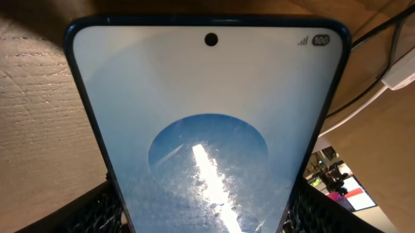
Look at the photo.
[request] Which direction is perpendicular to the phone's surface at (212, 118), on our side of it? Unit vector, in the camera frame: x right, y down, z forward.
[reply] (0.02, 0.49, -0.87)
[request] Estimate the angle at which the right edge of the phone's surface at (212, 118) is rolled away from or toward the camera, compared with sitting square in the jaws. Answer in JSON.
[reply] {"direction": "away", "degrees": 2}
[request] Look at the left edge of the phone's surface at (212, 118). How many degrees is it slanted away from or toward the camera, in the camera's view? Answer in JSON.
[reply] {"direction": "toward", "degrees": 3}
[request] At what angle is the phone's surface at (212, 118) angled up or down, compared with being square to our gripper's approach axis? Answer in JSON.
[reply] {"direction": "down", "degrees": 4}
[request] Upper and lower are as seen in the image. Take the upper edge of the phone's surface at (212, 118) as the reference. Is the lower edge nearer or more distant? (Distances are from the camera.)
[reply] more distant
